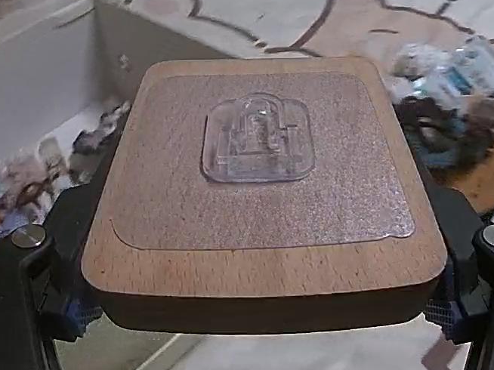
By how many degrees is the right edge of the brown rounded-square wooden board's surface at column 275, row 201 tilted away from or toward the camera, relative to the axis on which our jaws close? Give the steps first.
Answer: Normal (right, down, forward): x=-0.03, y=-0.65, z=-0.76
Line between the fingertips: x=1.00, y=0.01, z=-0.03
Result: toward by 1°
